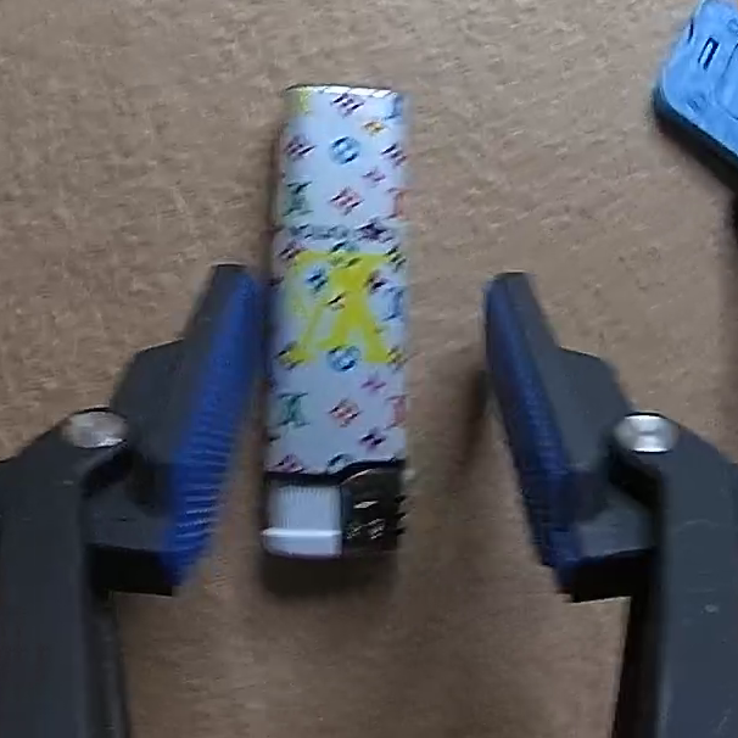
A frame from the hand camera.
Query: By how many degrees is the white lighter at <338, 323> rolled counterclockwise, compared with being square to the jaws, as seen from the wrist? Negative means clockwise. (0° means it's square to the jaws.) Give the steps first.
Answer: Ends: upper <340, 85>; lower <338, 558>
Axis, lower to upper (right, down, forward): [0.00, -1.00, 0.03]
Fingers: [-0.01, -0.59, 0.80]
Result: 0
